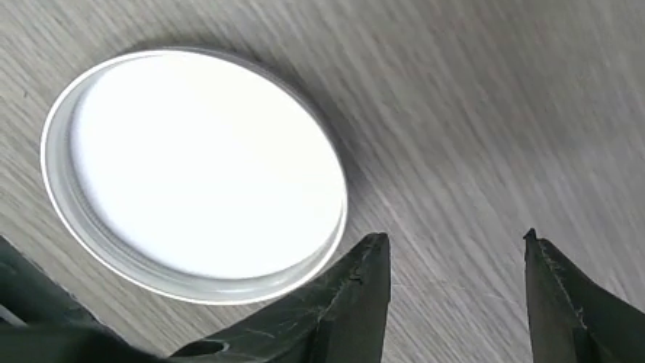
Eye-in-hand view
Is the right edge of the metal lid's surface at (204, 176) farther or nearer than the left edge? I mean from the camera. Nearer
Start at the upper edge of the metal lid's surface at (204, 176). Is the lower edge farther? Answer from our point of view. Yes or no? Yes
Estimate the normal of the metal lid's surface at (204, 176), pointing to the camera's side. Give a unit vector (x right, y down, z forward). x=-0.13, y=0.52, z=-0.84
